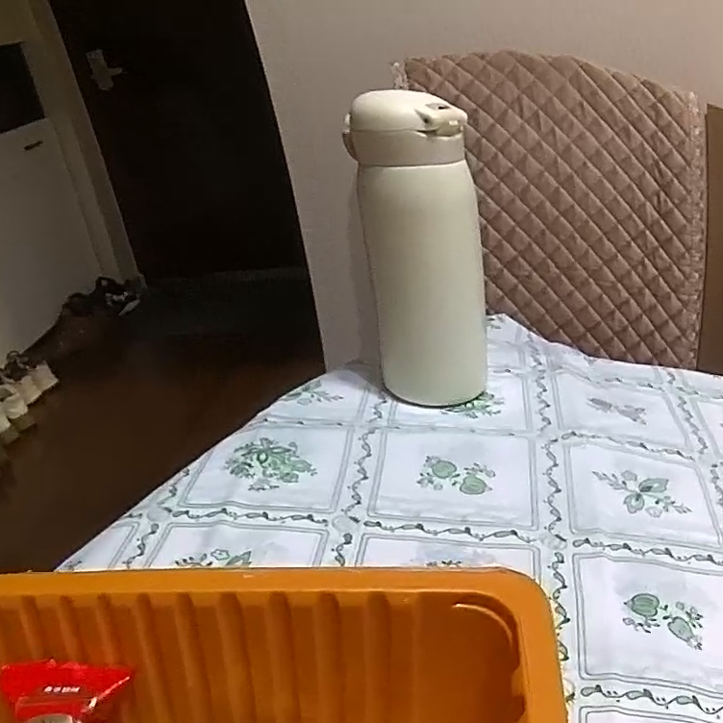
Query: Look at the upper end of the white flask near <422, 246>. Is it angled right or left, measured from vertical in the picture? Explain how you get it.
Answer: Ends: upper <393, 89>; lower <440, 406>
Result: Left.
